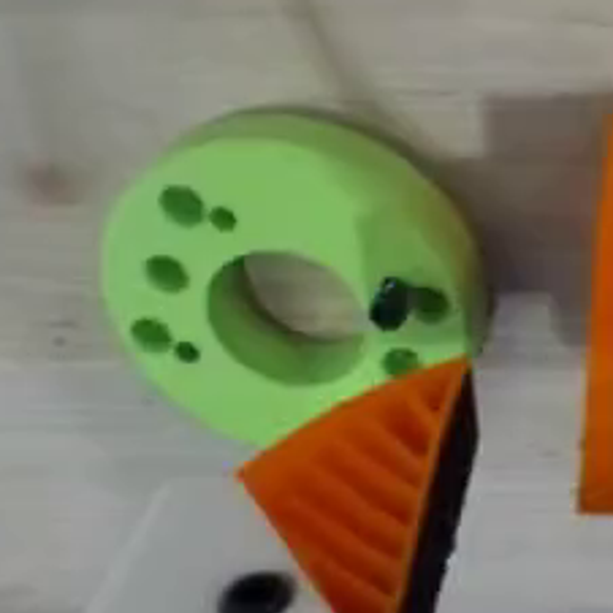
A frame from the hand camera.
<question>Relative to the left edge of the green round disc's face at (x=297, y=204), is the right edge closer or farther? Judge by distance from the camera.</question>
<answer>Closer</answer>
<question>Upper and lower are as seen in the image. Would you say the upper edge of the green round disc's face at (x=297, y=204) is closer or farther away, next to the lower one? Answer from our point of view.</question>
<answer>Closer</answer>
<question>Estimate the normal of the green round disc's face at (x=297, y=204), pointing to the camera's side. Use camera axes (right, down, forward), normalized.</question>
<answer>(-0.30, 0.52, -0.80)</answer>
